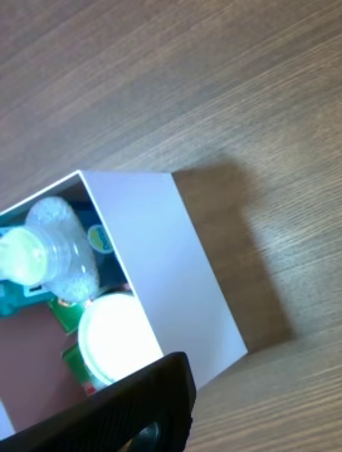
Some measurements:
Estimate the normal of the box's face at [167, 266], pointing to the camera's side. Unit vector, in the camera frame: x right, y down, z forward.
x=0.68, y=-0.39, z=-0.62
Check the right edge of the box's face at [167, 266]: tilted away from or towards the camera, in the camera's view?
Away.
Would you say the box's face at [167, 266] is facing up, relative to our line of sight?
Yes.
